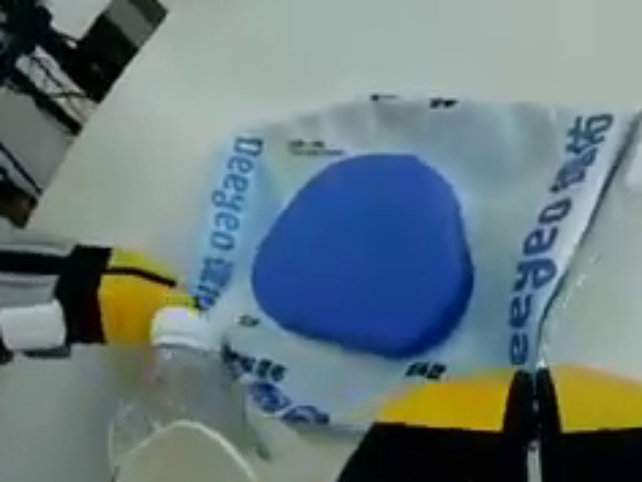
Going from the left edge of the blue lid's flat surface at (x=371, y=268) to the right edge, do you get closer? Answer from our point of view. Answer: Yes.
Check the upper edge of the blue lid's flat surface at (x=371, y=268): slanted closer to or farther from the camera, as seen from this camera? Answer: Farther.
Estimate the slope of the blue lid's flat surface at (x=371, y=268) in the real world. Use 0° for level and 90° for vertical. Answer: 5°.
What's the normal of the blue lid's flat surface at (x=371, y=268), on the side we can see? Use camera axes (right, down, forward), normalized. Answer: x=-0.66, y=-0.38, z=-0.65
